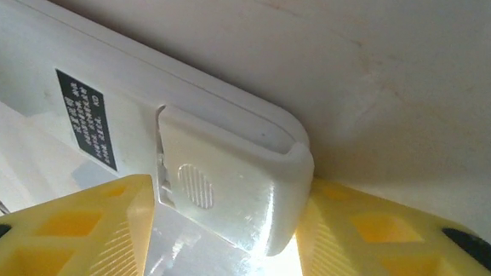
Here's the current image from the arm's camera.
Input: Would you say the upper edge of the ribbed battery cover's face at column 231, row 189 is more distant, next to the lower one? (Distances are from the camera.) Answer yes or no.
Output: no
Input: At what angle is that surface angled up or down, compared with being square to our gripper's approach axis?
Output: down by 11°
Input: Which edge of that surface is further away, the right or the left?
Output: left
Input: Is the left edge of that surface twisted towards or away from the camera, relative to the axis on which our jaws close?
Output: away
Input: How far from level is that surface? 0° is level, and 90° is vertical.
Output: 4°
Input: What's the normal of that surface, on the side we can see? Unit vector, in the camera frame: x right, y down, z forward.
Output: [-0.43, 0.66, -0.62]
